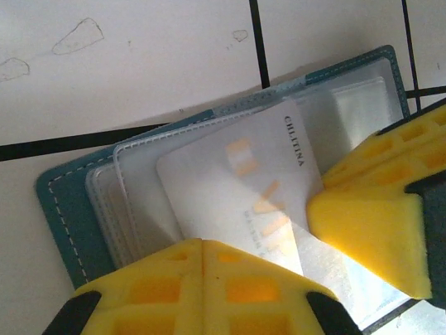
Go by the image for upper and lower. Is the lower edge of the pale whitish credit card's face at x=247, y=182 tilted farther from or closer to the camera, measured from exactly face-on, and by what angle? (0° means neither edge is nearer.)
3 degrees farther
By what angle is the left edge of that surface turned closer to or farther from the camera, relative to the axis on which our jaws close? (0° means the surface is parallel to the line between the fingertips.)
25 degrees closer
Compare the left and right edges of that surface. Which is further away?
right
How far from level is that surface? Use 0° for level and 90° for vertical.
3 degrees
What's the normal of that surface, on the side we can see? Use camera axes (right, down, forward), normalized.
(0.49, 0.01, -0.87)
